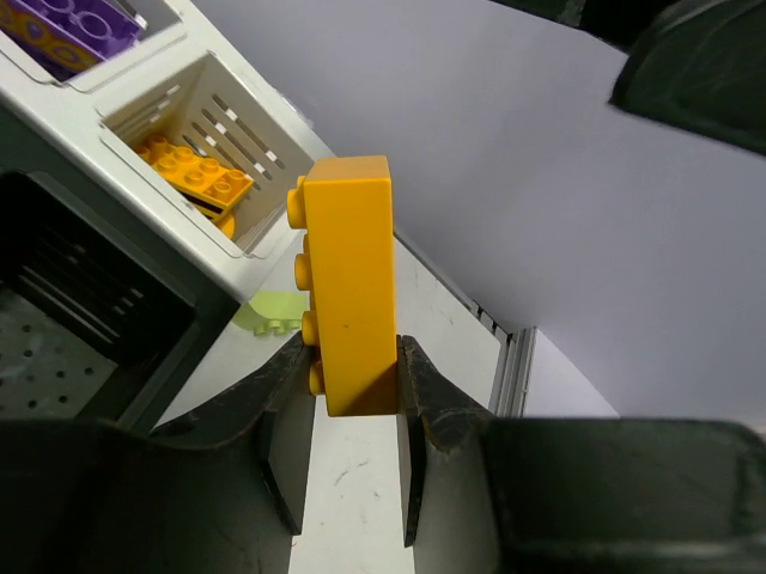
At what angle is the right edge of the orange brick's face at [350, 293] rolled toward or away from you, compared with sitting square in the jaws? away by 2 deg
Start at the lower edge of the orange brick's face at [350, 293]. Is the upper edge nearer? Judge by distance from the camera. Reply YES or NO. YES
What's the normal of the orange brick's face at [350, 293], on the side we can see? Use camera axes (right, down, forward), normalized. (0.04, 0.39, -0.92)
